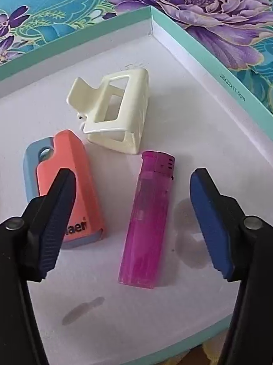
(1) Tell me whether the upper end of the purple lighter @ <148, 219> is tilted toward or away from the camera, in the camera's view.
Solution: away
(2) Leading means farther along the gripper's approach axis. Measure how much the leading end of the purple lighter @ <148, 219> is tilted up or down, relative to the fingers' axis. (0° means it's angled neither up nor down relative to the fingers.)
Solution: 40 degrees up
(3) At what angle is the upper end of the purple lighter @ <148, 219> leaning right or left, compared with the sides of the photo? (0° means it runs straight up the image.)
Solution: 8 degrees right
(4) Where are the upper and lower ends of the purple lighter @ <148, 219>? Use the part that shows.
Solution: <156, 151> and <138, 286>
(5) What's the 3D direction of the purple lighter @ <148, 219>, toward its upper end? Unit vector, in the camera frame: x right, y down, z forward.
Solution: [0.14, -0.93, 0.33]
